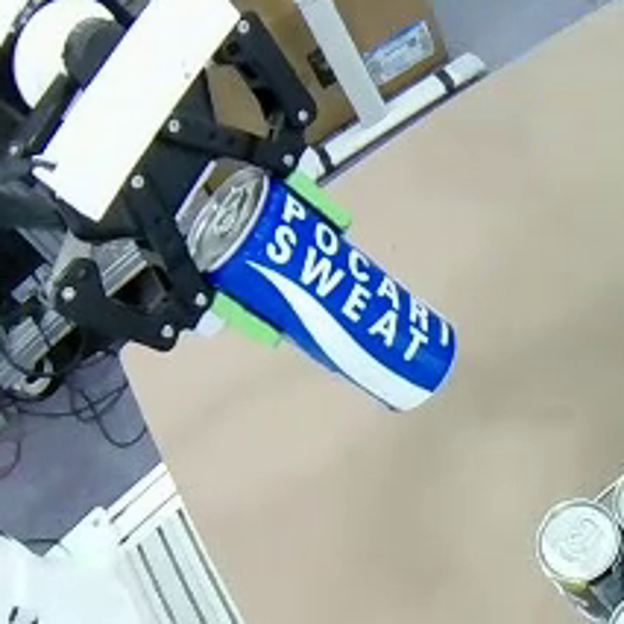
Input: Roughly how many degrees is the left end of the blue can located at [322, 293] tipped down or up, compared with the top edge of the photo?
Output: Up by 37 degrees.
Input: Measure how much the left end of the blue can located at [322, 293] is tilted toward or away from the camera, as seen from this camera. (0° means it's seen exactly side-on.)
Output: Toward by 33 degrees.
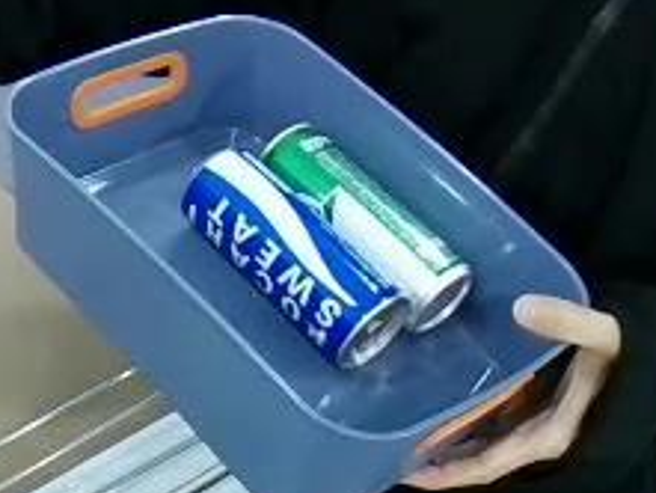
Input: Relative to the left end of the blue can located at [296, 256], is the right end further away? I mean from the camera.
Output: No.
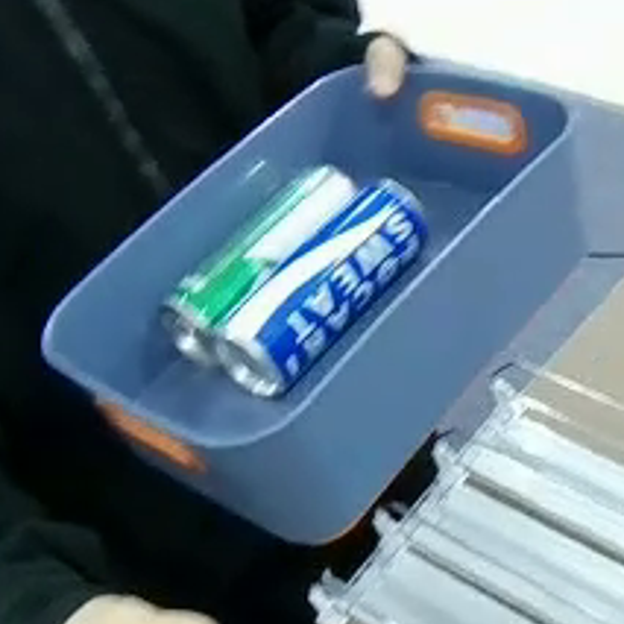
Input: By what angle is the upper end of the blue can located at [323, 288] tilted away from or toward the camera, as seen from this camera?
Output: Away by 25 degrees.
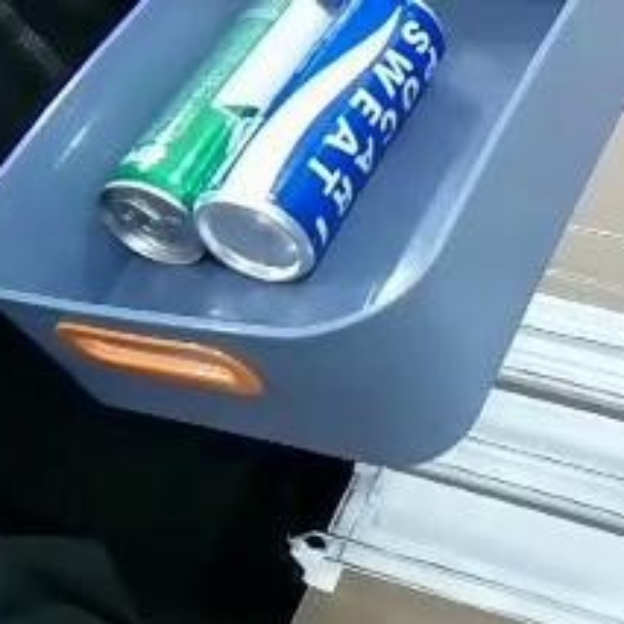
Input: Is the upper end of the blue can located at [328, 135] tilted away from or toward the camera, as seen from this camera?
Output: Away.
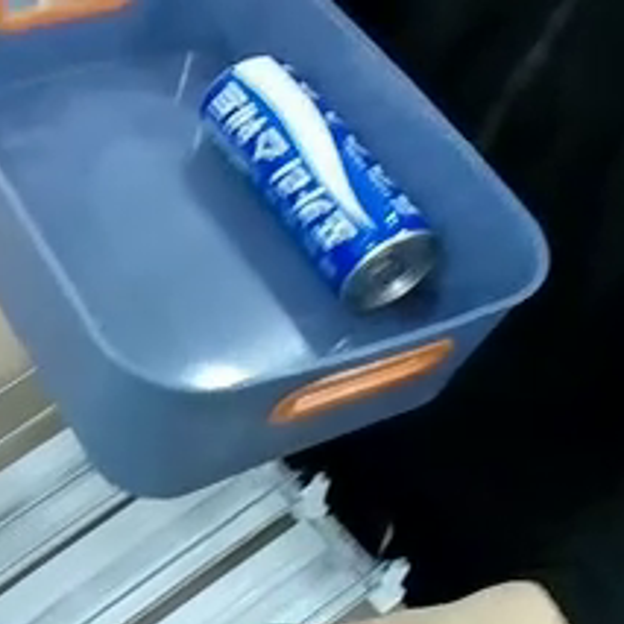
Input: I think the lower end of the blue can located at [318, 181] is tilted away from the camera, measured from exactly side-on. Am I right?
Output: No.
